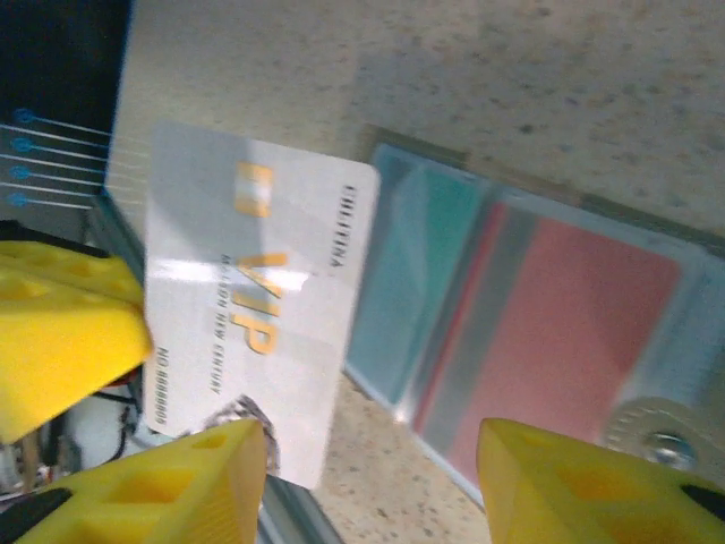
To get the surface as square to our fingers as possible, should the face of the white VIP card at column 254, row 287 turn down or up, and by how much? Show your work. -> Normal (right, down, forward): x=-0.33, y=0.19, z=-0.92
Fingers: x=0.01, y=-0.43, z=0.90
Result: Turn it 14° down.
